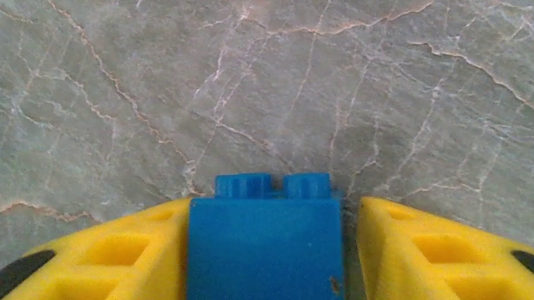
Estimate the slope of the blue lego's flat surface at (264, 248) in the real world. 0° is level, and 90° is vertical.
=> 10 degrees
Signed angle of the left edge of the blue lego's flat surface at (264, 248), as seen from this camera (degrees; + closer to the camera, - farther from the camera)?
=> -6
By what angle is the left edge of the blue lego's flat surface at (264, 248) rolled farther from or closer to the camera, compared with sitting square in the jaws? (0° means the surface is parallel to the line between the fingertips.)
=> 3 degrees farther
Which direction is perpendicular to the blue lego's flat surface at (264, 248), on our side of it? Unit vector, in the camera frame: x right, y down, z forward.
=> (-0.09, 0.04, -1.00)
